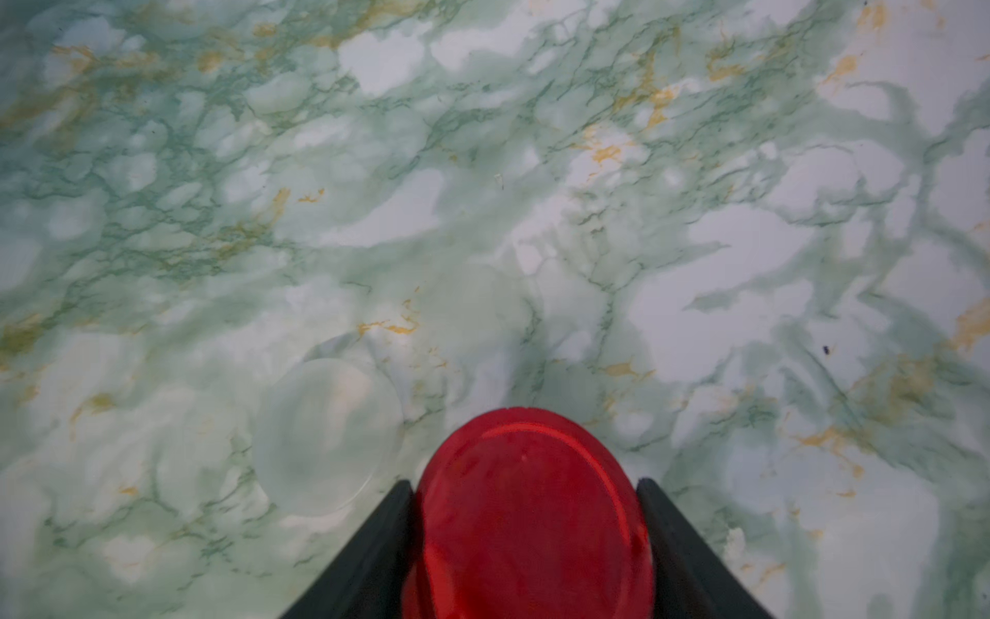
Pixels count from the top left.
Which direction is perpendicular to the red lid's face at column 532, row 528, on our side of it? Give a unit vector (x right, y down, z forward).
[-0.08, -0.35, -0.93]

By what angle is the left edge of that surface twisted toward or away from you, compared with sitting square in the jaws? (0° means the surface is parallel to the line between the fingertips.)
1° away.

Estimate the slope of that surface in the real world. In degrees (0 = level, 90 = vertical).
8°.

